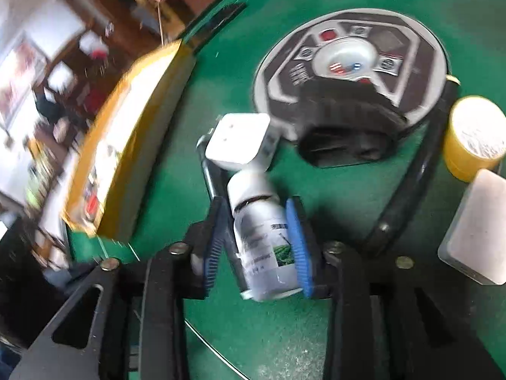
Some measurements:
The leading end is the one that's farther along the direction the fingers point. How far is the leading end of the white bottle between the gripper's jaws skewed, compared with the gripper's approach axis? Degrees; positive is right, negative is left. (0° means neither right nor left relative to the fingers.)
-13
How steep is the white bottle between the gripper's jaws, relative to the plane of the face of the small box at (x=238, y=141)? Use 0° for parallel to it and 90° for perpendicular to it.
3°
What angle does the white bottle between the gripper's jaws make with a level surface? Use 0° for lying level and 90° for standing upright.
1°
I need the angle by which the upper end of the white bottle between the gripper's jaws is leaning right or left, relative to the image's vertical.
13° left
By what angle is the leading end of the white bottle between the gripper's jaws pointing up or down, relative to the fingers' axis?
33° up
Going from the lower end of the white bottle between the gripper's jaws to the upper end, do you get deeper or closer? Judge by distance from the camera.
deeper
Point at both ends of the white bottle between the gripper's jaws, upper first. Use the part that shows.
(x=245, y=169) and (x=275, y=298)
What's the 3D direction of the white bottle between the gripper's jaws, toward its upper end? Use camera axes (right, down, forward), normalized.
[-0.19, -0.84, 0.50]
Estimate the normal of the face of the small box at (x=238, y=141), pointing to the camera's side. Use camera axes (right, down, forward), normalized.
[-0.42, -0.34, -0.84]
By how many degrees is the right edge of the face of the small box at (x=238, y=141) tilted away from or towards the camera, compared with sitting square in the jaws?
25° towards the camera
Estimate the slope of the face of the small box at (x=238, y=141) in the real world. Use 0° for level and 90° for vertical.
4°
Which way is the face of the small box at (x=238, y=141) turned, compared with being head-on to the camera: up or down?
up
